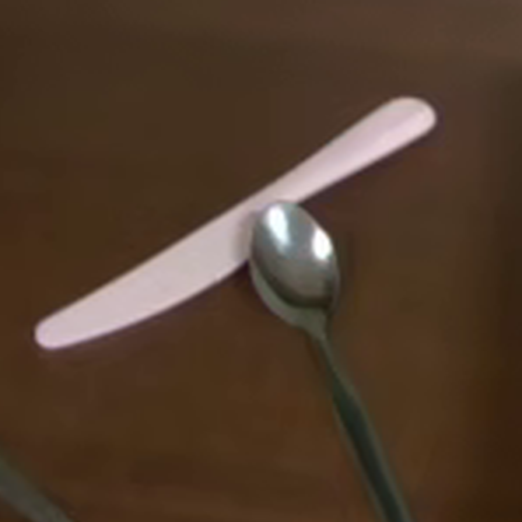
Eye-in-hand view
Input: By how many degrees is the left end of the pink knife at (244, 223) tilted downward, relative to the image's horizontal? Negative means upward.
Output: 35
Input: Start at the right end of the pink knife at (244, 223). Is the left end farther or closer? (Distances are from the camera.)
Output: closer
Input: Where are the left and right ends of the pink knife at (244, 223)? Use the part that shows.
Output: (47, 358) and (425, 98)
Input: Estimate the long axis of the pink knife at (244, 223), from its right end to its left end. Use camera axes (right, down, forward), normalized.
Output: [-0.69, 0.50, -0.52]
